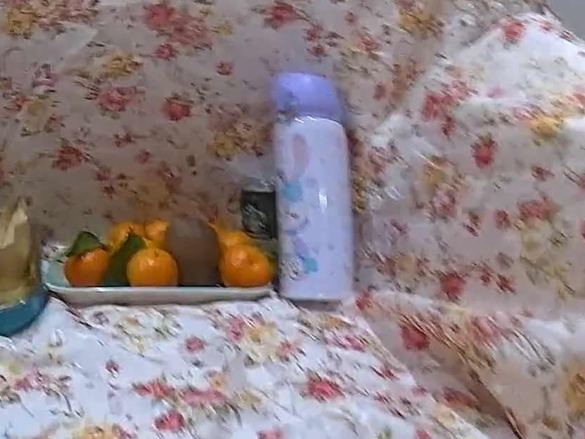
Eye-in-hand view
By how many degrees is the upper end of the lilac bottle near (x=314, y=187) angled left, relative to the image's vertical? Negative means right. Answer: 4
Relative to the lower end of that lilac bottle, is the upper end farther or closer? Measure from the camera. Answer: Farther
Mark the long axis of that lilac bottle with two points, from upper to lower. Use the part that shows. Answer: (x=302, y=71) and (x=318, y=305)
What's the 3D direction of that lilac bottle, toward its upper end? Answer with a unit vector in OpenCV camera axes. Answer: x=-0.02, y=-0.99, z=0.11
